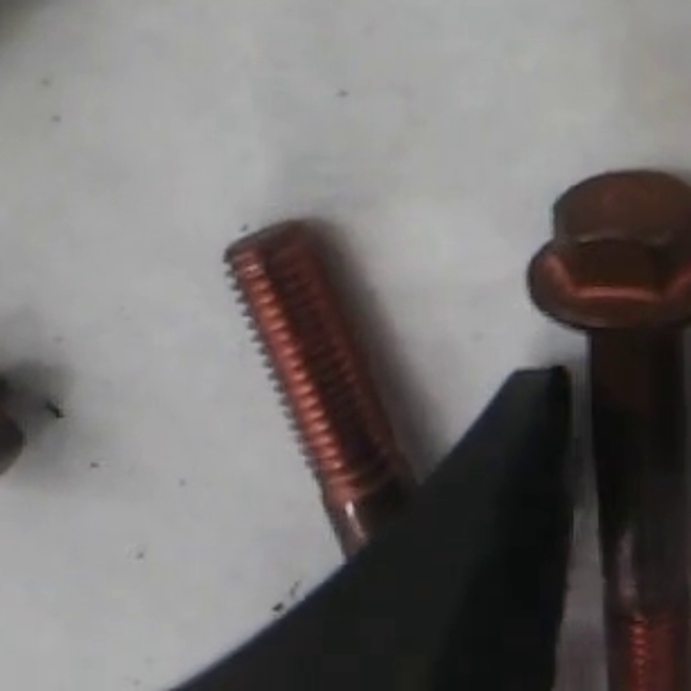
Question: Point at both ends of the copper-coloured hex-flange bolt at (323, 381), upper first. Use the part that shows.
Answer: (263, 230) and (384, 537)

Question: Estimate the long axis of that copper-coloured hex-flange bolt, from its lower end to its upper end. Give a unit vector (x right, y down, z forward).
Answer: x=-0.37, y=-0.90, z=-0.24

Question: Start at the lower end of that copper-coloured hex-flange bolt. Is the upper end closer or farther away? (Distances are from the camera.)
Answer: Closer.

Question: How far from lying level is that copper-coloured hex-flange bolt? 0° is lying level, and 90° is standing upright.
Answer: 6 degrees.

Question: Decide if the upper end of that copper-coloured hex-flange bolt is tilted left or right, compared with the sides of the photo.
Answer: Left.

